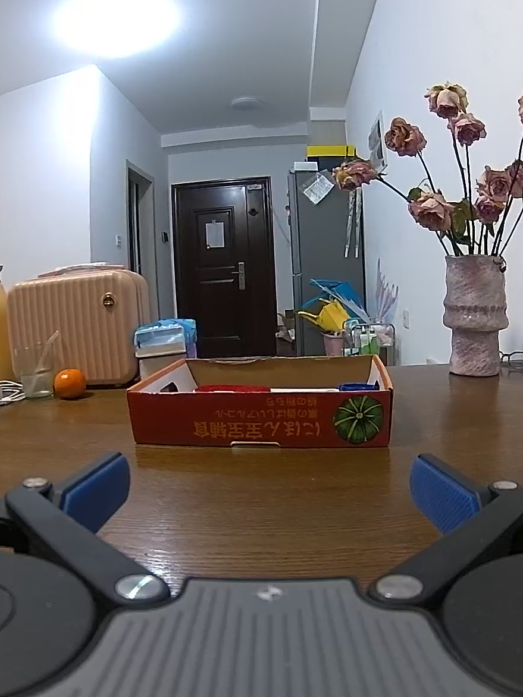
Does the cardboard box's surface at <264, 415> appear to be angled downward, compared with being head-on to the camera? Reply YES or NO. YES
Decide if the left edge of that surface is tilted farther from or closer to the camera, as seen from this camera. farther
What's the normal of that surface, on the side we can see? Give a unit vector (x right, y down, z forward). (-0.16, 0.20, -0.97)
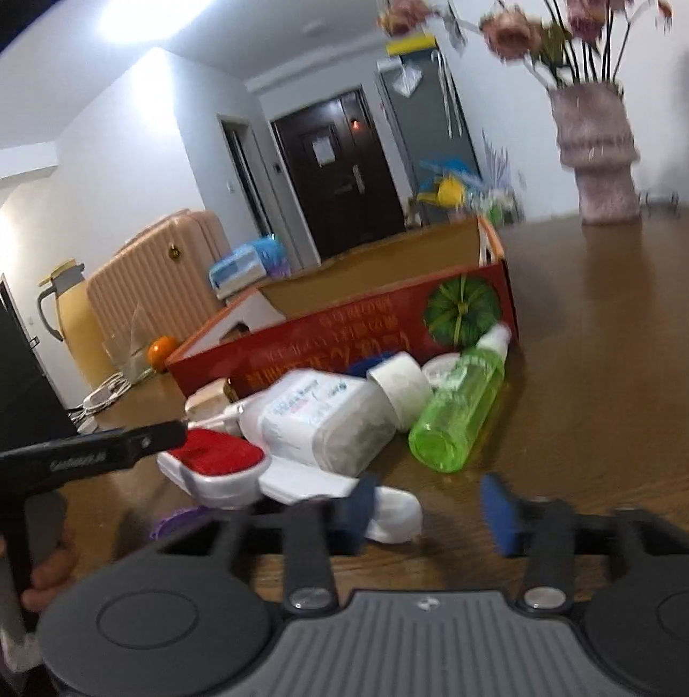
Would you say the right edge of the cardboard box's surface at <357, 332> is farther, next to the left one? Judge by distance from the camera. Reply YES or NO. NO
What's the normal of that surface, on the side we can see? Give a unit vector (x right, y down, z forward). (-0.22, 0.48, -0.85)
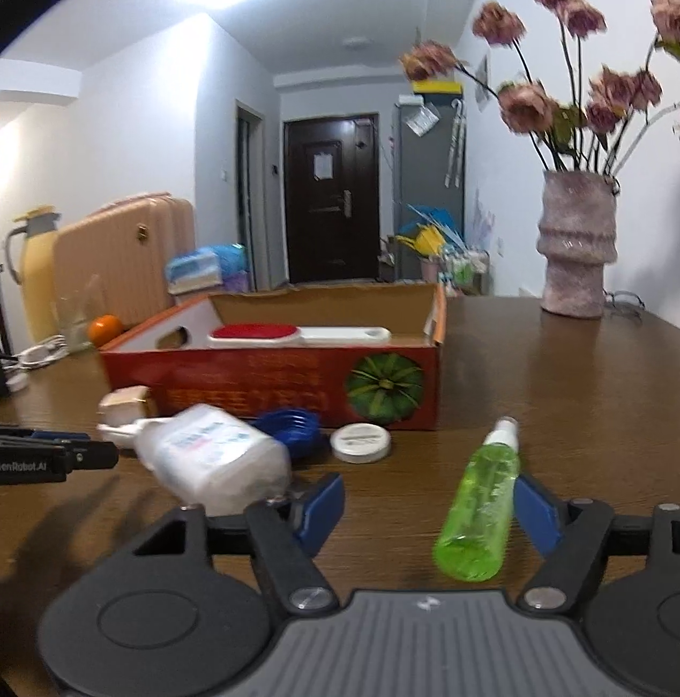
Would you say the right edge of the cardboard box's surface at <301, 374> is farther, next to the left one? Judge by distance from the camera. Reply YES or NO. NO
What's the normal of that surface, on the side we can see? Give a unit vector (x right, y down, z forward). (-0.23, 0.38, -0.90)
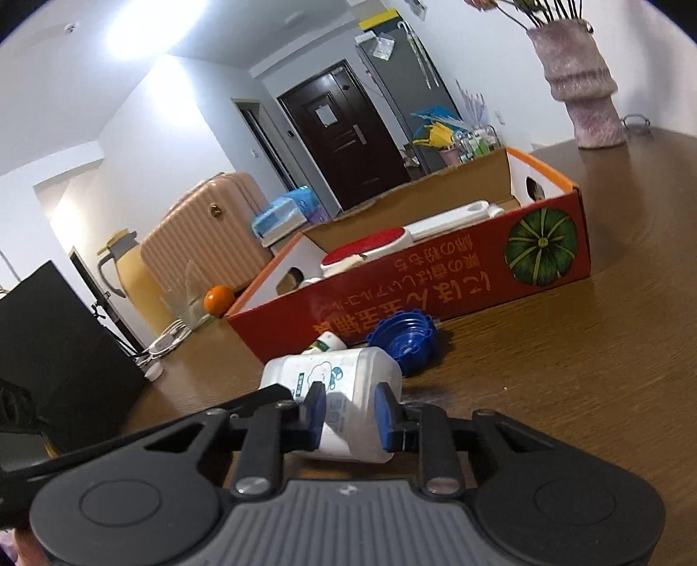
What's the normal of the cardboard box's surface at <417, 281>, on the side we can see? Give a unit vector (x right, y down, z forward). (-0.21, 0.53, -0.82)
